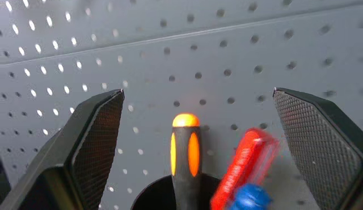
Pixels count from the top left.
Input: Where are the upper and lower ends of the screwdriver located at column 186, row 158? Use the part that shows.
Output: column 186, row 113 and column 186, row 209
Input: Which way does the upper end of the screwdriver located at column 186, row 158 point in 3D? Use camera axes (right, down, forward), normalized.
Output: x=0.00, y=-1.00, z=0.06
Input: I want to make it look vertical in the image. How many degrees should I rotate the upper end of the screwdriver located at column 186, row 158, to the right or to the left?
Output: 0 degrees
